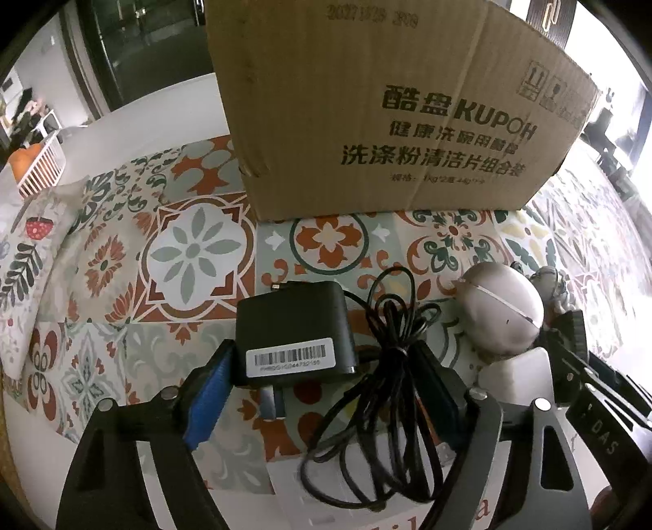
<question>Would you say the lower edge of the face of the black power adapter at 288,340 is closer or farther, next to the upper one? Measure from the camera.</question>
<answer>Closer</answer>
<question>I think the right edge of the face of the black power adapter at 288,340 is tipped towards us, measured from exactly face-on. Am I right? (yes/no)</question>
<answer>Yes</answer>
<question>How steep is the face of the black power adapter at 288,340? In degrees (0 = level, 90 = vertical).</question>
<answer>16°</answer>
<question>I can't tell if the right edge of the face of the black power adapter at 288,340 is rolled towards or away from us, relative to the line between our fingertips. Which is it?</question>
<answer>Towards</answer>
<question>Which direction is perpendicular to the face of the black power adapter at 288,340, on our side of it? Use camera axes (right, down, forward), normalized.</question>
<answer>x=-0.21, y=-0.57, z=-0.79</answer>
